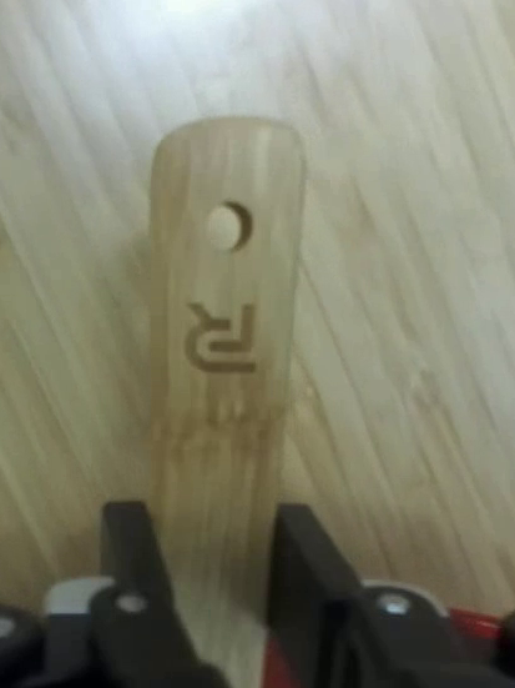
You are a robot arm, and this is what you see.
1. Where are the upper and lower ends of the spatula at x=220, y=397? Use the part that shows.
x=226, y=117 and x=214, y=666
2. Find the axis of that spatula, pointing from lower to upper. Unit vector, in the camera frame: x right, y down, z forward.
[0.02, -0.98, -0.18]
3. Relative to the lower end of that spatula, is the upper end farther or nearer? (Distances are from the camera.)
Nearer.
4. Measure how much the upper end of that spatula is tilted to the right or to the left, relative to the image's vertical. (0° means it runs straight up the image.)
To the right by 1 deg.
